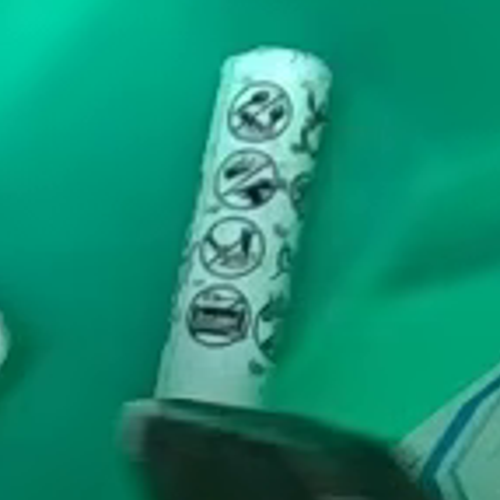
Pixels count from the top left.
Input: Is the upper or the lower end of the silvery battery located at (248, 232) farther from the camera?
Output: the upper end
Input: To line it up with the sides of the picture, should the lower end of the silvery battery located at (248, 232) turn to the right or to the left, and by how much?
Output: turn it to the right by 12 deg
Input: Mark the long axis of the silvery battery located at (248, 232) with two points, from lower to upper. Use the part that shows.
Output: (212, 406) and (285, 51)
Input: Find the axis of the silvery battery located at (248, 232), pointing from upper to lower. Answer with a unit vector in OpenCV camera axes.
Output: [-0.17, 0.96, -0.24]
